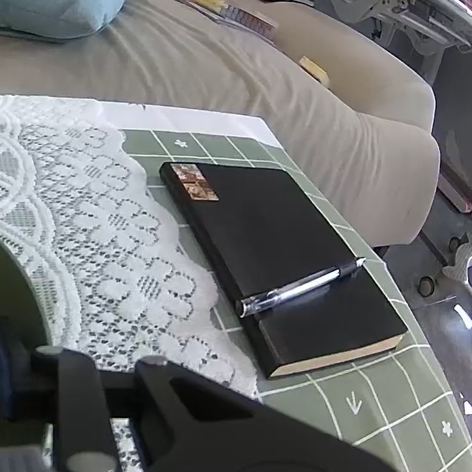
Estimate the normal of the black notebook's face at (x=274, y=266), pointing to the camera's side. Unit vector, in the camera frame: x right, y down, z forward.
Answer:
[0.37, -0.76, -0.54]
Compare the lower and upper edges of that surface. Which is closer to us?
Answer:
Lower
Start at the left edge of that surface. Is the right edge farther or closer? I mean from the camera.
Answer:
Farther
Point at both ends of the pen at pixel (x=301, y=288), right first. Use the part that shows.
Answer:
(x=363, y=263) and (x=238, y=311)
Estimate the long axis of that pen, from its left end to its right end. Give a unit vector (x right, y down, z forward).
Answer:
[0.70, -0.14, 0.70]
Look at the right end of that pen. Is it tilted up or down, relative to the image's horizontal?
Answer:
Up
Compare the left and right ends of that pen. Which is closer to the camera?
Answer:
Left
